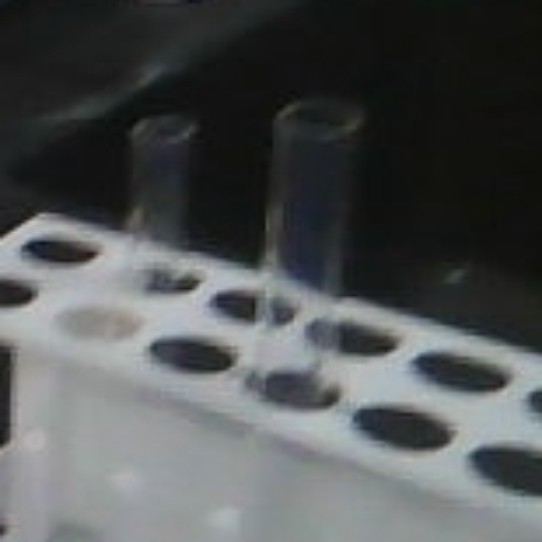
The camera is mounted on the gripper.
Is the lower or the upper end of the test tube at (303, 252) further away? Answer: Lower.
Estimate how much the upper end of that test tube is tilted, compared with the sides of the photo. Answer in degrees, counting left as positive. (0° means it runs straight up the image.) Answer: -7
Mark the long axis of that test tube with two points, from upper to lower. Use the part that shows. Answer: (321, 99) and (285, 404)
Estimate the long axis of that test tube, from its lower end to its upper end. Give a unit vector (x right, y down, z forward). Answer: (0.07, -0.78, -0.63)
